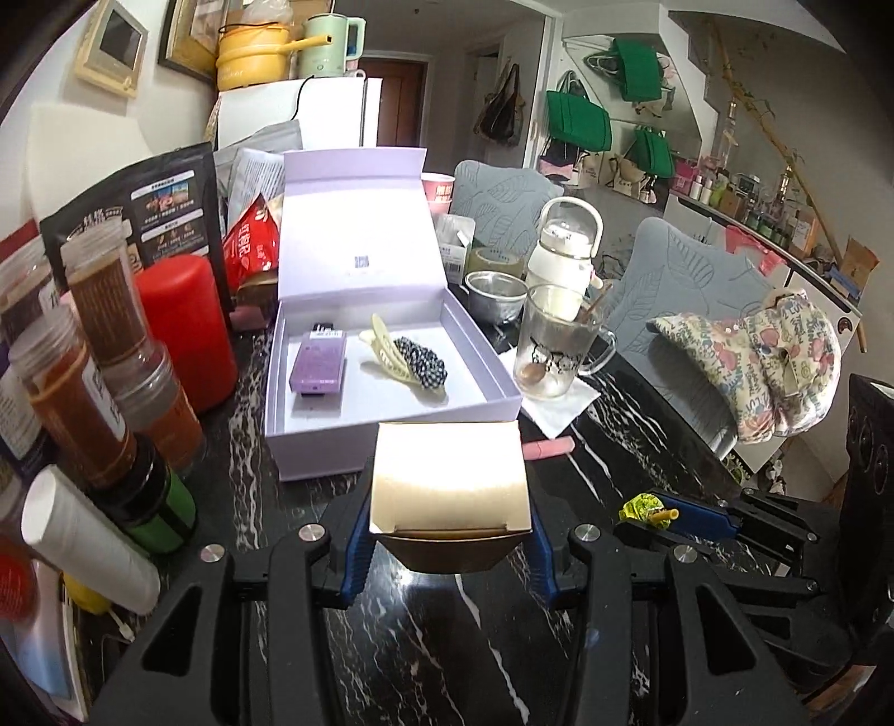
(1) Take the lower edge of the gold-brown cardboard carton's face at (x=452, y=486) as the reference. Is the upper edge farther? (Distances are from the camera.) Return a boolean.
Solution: True
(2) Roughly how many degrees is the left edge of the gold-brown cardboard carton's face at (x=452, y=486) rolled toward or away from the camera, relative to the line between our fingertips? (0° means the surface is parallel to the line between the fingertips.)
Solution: 1 degree away
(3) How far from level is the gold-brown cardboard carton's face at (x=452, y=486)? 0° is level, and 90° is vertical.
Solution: 17 degrees
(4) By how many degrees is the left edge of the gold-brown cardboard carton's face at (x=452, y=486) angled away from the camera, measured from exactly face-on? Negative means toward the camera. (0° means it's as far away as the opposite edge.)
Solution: -1
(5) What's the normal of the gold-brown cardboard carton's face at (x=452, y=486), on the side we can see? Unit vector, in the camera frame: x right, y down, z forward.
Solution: x=-0.01, y=-0.60, z=-0.80
